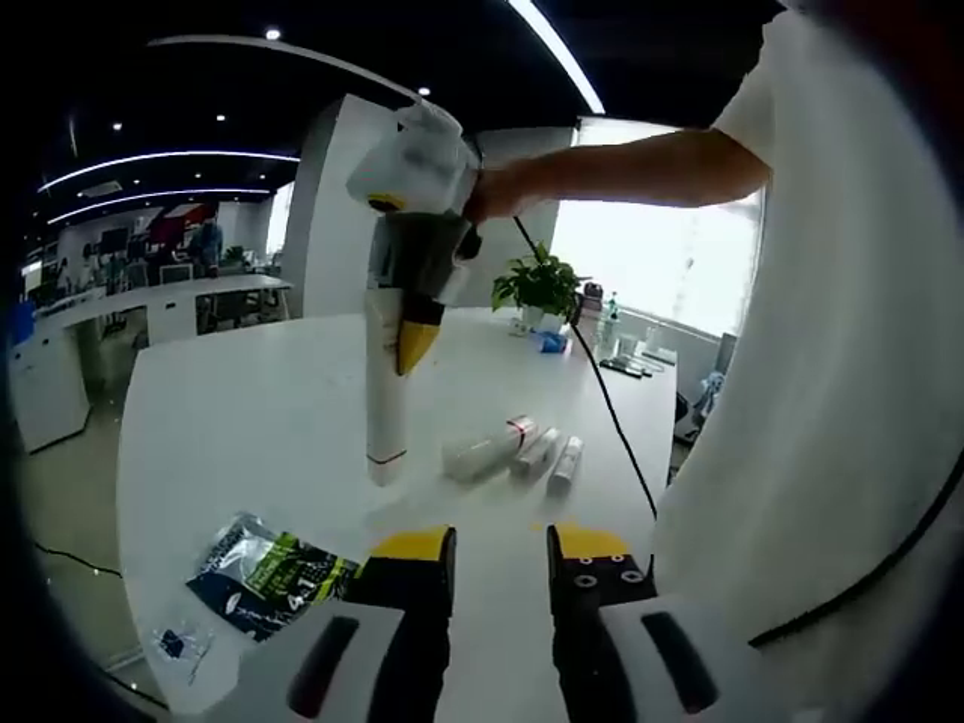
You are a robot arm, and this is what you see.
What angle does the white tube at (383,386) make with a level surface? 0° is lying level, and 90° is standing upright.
85°

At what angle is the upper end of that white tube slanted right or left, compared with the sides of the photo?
3° left

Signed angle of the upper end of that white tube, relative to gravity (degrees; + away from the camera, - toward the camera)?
-1

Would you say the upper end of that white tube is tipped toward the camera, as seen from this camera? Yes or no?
yes

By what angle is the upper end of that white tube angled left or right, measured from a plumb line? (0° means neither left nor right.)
5° left

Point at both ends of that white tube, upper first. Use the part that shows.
(382,289) and (391,483)

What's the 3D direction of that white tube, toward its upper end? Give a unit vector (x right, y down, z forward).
(0.08, -0.94, -0.33)

